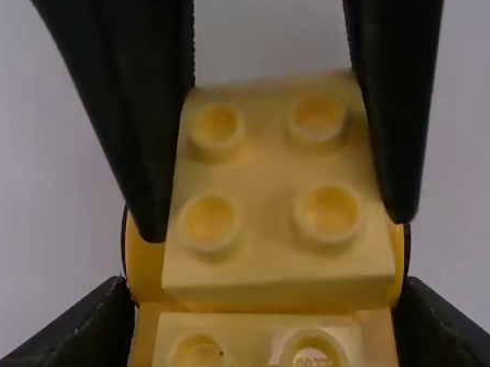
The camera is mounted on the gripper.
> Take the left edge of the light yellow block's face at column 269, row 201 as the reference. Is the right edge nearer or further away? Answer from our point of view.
nearer
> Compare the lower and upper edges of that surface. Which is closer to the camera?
lower
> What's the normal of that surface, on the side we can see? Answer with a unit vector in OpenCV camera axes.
x=-0.19, y=-0.34, z=-0.92
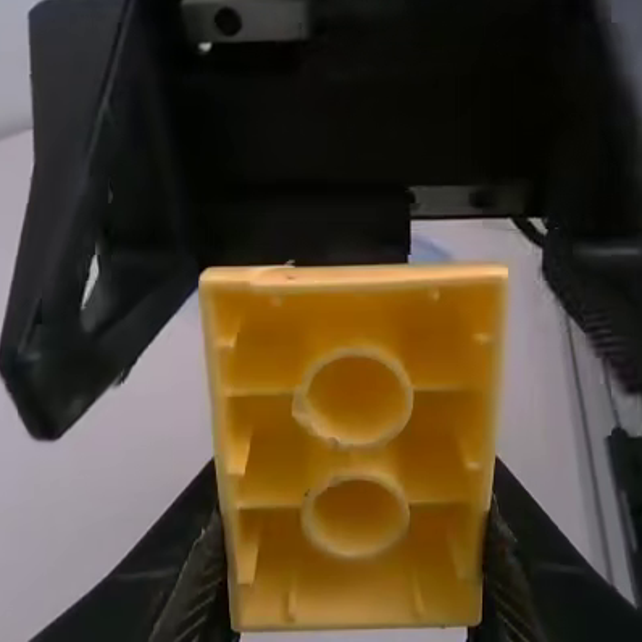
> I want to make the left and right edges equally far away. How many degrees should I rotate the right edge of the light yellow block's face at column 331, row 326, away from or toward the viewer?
turn it toward the viewer by 1 degree
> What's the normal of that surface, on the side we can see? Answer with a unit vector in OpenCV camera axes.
x=0.00, y=0.30, z=-0.95
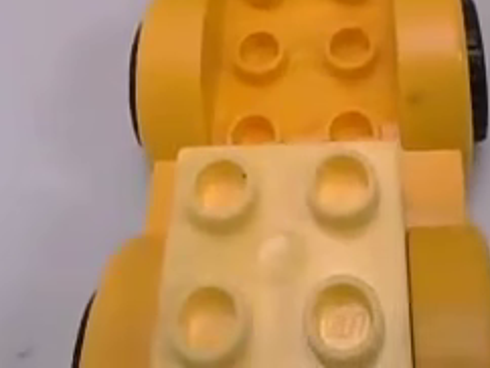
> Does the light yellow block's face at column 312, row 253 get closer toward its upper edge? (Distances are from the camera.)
no
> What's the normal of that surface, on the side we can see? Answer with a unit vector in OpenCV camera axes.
x=-0.09, y=-0.35, z=-0.93
